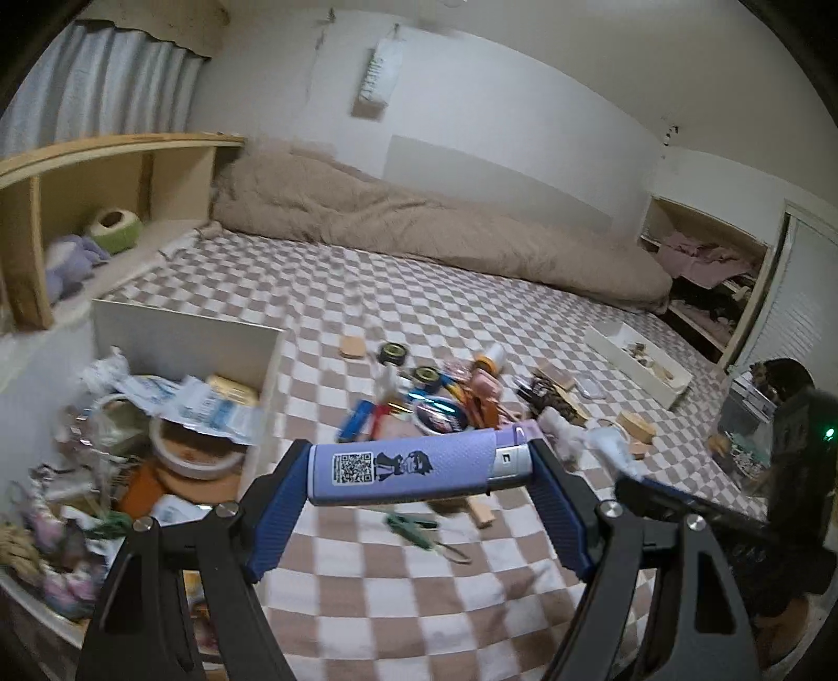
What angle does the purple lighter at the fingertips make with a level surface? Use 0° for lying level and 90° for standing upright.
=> 16°
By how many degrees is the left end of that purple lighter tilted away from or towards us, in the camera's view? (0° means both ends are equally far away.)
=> 3° towards us
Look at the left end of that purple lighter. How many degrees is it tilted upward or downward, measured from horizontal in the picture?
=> 6° downward
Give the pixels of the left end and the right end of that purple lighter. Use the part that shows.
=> (305,476) and (544,450)
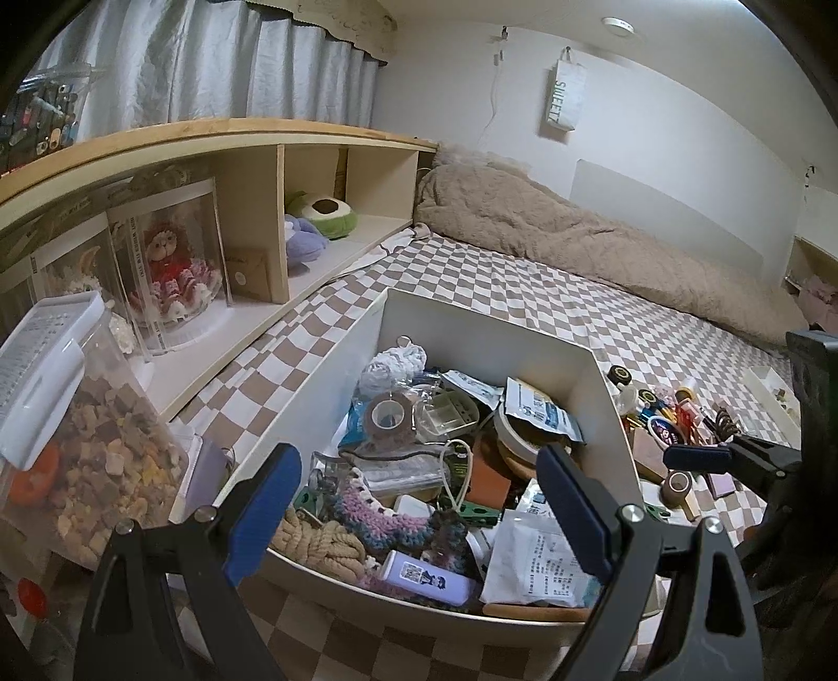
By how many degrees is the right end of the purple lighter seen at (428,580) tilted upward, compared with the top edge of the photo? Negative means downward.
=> -20
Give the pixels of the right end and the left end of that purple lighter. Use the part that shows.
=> (474,595) and (383,562)
